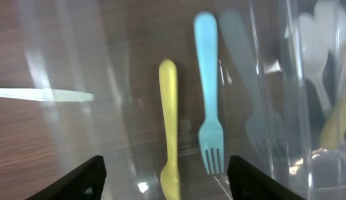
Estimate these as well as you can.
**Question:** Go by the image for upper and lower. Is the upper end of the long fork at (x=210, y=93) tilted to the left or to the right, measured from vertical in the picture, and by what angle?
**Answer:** left by 3°

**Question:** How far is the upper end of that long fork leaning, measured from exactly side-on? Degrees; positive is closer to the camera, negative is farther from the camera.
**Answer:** 8

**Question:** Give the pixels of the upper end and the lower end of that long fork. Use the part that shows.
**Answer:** (x=205, y=11) and (x=213, y=173)

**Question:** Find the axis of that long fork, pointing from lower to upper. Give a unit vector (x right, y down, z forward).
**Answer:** x=-0.08, y=-0.99, z=-0.14

